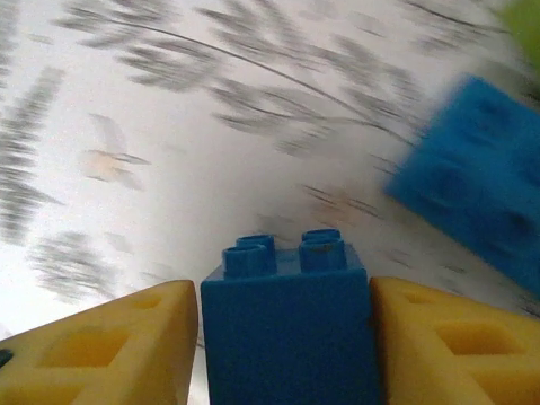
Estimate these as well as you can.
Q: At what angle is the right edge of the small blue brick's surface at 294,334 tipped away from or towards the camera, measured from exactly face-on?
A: 1 degree towards the camera
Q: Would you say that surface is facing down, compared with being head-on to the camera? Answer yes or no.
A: yes
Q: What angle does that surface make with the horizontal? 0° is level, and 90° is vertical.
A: 3 degrees
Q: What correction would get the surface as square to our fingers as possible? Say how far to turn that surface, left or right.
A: turn it 3 degrees right
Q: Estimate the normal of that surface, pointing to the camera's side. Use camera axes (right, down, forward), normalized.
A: x=-0.06, y=0.09, z=-0.99
